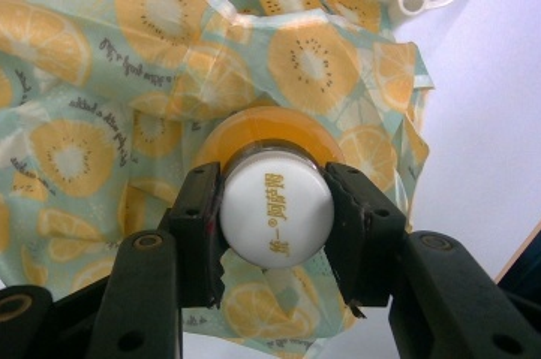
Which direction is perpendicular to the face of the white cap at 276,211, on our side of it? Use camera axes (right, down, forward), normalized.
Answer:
(0.05, 0.17, -0.98)
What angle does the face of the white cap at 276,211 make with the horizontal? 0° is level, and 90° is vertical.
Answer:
1 degree
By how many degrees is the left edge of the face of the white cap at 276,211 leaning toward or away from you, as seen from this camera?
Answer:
4 degrees toward
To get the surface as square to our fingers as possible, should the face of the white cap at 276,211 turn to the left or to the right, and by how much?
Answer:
Turn it 2 degrees right
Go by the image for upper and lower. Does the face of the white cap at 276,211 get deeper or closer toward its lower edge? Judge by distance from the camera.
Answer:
Deeper
